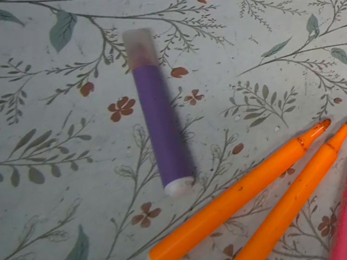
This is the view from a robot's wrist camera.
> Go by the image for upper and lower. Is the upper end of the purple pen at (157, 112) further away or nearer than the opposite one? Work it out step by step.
Ends: upper (132, 29); lower (182, 194)
Axis, lower to upper (right, down, forward): x=-0.28, y=-0.81, z=0.51
Result: Further away.
